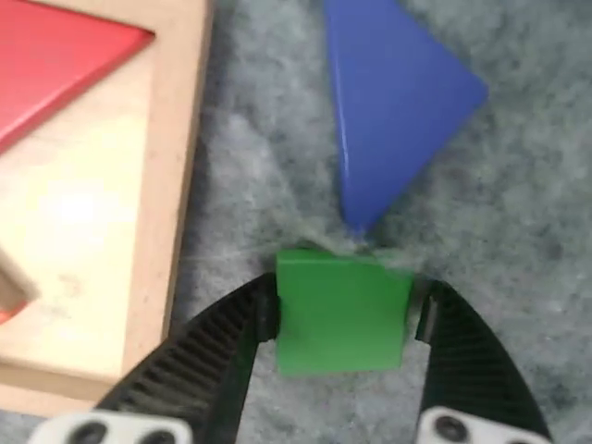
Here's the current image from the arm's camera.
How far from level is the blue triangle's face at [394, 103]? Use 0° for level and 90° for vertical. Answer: 3°
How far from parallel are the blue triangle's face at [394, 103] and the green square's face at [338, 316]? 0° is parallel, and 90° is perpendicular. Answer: 3°
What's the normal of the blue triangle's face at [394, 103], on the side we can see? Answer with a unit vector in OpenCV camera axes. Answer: (0.01, 0.33, -0.95)
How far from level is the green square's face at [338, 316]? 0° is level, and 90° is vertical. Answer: 2°
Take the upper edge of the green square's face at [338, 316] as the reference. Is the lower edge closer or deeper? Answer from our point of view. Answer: deeper
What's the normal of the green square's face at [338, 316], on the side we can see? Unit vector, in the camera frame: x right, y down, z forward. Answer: (0.02, 0.37, -0.93)
